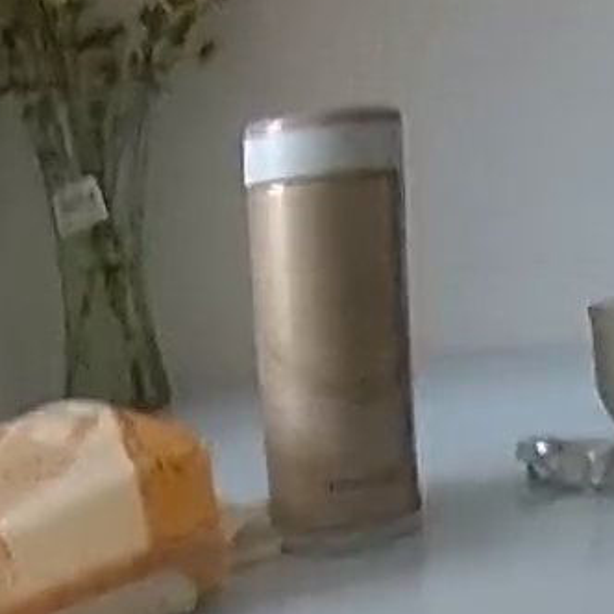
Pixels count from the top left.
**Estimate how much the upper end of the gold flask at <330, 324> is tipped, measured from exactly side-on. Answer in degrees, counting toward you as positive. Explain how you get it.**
Ends: upper <319, 111>; lower <350, 540>
Axis, lower to upper (right, down, forward): x=-0.11, y=-0.99, z=-0.07
Result: 6

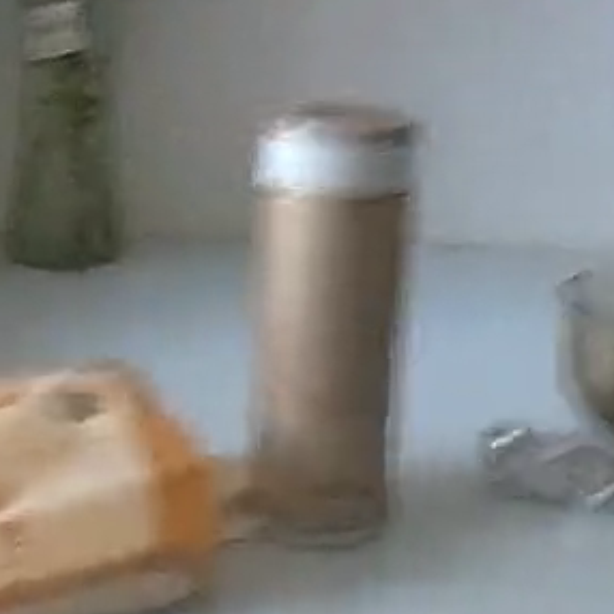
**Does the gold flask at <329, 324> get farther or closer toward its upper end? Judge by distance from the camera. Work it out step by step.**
Ends: upper <344, 104>; lower <320, 545>
Axis, lower to upper (right, down, forward): x=0.04, y=-0.96, z=-0.27
Result: Closer

